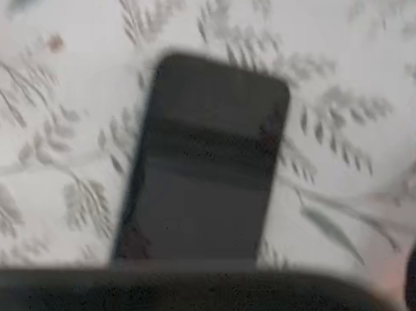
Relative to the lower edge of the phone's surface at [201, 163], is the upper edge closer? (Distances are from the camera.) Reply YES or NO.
NO

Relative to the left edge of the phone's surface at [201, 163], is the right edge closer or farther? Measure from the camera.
farther

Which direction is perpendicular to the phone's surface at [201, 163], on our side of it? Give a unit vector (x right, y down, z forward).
(0.31, -0.49, -0.81)

